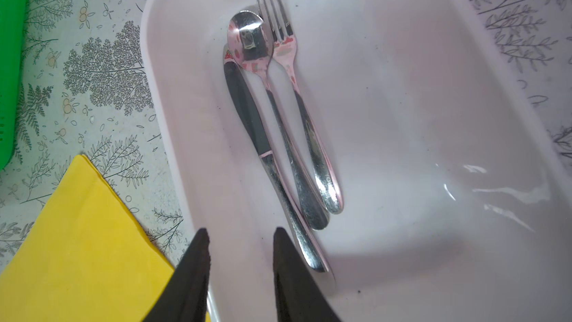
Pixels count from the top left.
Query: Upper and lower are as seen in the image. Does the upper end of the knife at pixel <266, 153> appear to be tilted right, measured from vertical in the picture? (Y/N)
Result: N
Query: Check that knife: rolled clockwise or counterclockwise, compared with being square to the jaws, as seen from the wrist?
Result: Counterclockwise
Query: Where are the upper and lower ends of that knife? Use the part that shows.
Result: <222, 51> and <318, 276>
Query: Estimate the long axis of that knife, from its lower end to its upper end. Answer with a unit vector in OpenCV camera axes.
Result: [-0.42, -0.91, -0.05]
